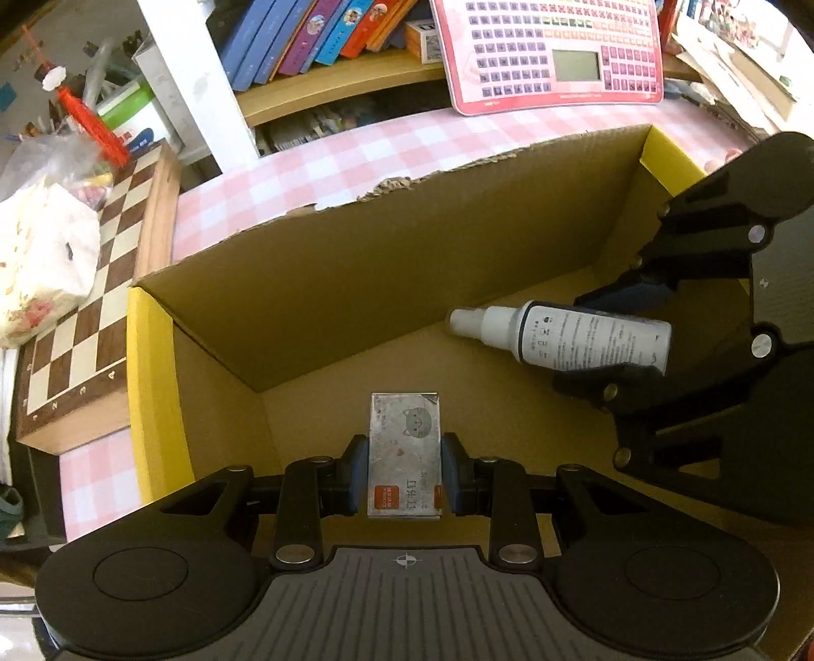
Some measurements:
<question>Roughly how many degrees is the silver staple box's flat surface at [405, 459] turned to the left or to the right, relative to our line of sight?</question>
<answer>Right by 1 degree</answer>
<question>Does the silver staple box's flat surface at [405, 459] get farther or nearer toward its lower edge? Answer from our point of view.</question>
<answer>Nearer</answer>
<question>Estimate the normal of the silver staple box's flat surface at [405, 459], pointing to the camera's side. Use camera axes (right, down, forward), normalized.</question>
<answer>x=0.03, y=-0.52, z=-0.85</answer>
